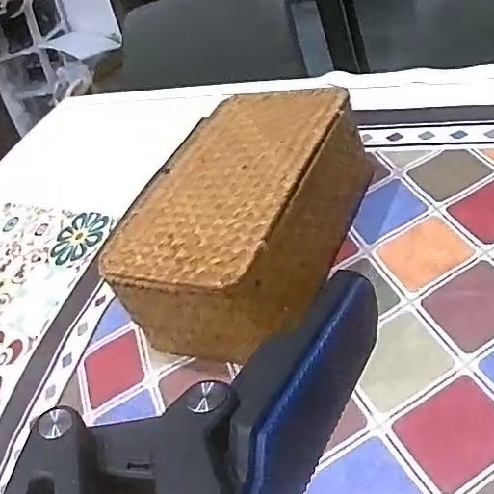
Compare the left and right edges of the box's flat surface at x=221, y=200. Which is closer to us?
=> right
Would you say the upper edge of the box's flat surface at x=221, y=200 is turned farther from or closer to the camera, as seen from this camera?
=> farther
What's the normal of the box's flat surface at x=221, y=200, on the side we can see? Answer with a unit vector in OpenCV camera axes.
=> x=-0.39, y=-0.71, z=-0.59
